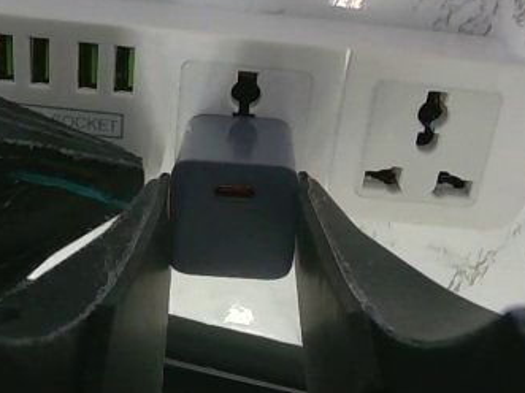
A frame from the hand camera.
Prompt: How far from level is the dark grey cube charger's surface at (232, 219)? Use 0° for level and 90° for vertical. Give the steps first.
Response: Normal (right, down, forward): [0.03, 0.36, -0.93]
Up: [0.01, 0.46, -0.89]
Result: 7°

